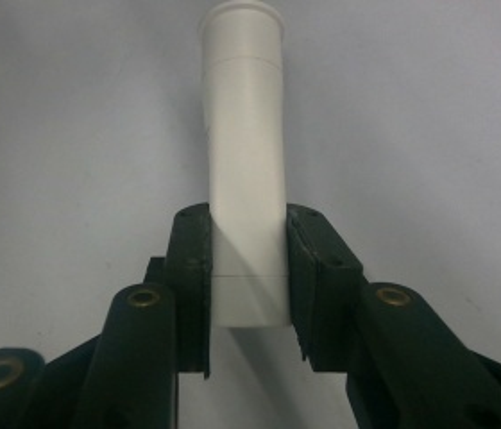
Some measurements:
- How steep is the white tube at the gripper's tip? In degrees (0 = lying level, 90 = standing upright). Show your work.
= Ends: lower [249, 326]; upper [243, 0]
Axis, upper to lower (right, down, forward): (0.02, 0.98, -0.20)
Up: (-0.02, -0.35, -0.94)
Result: 9 degrees
